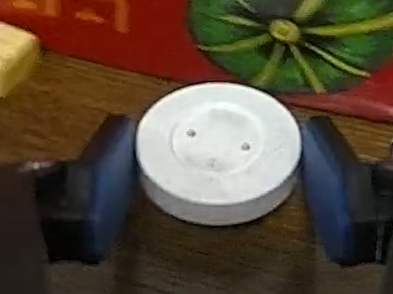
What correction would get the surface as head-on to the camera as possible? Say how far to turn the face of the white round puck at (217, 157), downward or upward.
Turn it downward by 37°
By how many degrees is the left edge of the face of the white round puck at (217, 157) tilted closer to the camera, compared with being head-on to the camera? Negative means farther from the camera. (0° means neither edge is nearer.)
1
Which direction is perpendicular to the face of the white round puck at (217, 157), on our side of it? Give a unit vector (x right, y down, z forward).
x=-0.01, y=-0.62, z=-0.79
